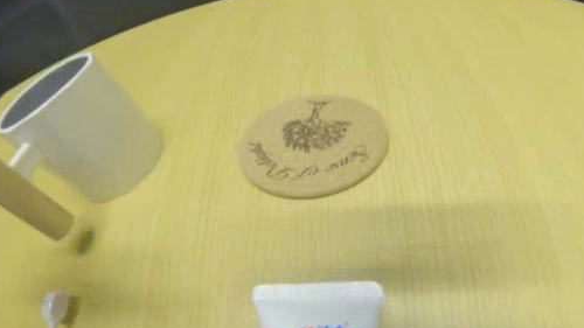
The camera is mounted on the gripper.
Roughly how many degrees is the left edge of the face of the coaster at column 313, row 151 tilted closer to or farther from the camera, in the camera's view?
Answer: farther from the camera by 13 degrees
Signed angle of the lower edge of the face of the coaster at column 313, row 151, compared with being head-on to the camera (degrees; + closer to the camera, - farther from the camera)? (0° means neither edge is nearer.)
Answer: 44
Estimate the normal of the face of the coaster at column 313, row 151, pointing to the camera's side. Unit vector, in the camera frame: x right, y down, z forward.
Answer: (-0.22, -0.65, -0.73)
